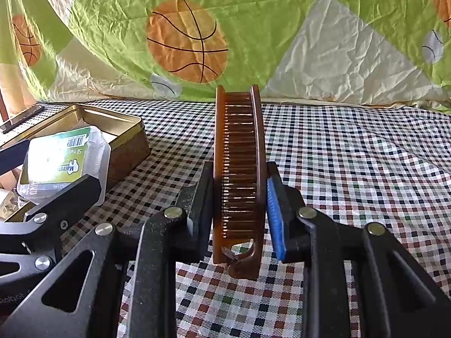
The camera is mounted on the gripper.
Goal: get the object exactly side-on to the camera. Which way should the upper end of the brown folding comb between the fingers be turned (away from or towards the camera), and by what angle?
Turn it towards the camera by 1 deg.
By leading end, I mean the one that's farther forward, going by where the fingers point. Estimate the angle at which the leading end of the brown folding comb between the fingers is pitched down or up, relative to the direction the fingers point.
Up by 56 deg.
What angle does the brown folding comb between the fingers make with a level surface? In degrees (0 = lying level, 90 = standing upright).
47 deg.
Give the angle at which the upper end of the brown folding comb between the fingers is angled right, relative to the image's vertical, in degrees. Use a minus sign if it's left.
0
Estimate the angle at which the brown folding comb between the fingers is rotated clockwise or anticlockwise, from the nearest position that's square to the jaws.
0 deg.
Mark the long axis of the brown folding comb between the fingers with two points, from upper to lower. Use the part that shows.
[239, 85] and [239, 280]
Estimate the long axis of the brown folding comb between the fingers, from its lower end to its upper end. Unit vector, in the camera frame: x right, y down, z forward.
[0.01, -1.00, 0.07]
